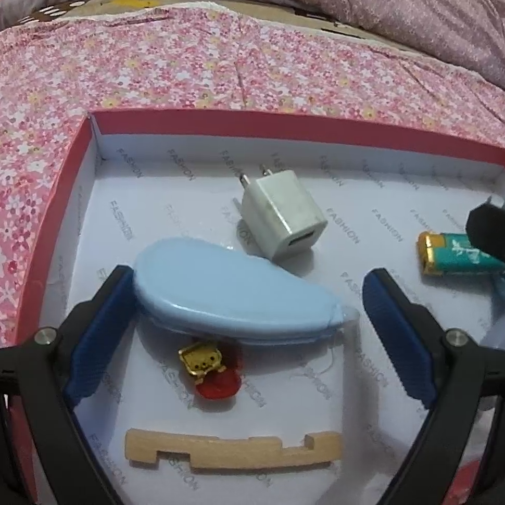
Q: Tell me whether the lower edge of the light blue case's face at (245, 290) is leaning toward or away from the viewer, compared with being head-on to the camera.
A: toward the viewer
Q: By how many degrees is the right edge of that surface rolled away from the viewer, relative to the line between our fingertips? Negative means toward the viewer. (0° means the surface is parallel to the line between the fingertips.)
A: 14
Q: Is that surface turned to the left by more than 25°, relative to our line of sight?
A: no
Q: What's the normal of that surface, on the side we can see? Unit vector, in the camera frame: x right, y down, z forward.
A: x=0.27, y=-0.57, z=-0.77
